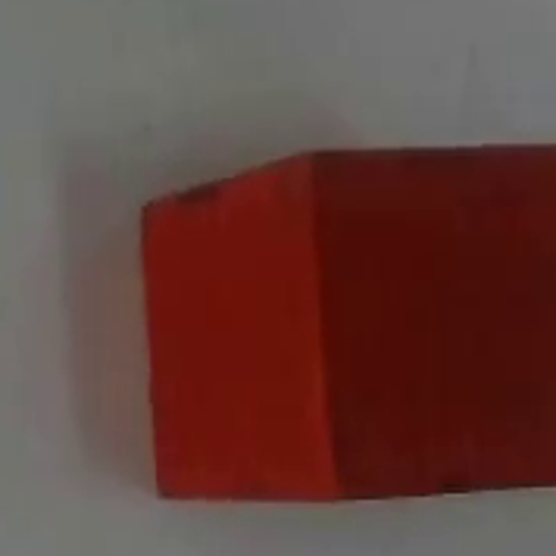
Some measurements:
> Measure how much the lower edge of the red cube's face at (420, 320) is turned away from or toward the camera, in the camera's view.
toward by 7 degrees
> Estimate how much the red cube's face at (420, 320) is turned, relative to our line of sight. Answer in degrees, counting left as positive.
-33
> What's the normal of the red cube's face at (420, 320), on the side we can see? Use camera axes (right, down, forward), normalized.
[0.49, -0.13, -0.86]
